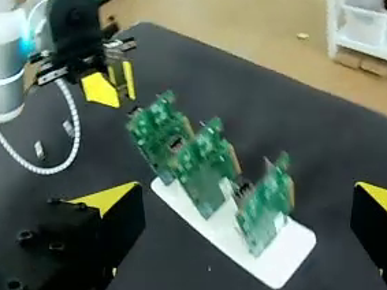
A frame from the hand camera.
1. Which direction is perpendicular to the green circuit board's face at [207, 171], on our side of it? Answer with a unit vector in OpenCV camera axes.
x=0.61, y=0.46, z=-0.64
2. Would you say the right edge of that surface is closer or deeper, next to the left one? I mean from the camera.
deeper
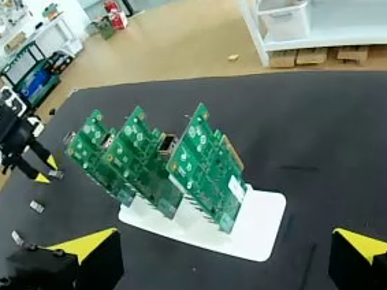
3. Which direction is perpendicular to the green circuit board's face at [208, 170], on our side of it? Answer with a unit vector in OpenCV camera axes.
x=0.78, y=0.09, z=-0.62
